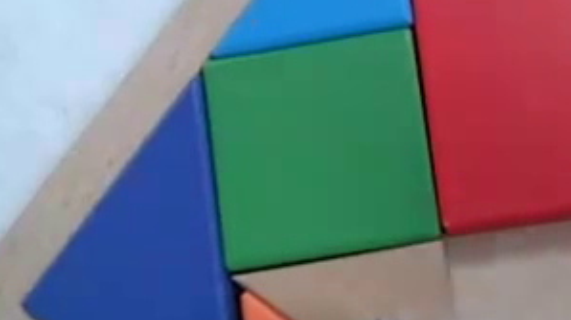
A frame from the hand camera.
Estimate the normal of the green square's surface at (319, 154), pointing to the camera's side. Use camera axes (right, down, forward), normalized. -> x=-0.22, y=-0.15, z=-0.96
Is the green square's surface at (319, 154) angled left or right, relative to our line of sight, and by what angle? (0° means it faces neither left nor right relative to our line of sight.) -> Left by 11 degrees.
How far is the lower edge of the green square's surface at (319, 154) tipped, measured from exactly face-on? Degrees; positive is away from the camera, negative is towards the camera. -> -9
